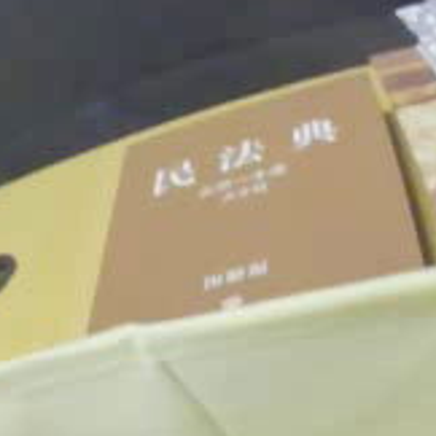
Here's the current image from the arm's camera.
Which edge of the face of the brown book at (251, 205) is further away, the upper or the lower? Upper
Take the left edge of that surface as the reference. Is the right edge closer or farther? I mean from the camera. Closer
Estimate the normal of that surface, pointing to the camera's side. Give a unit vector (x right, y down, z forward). (-0.46, -0.72, -0.52)
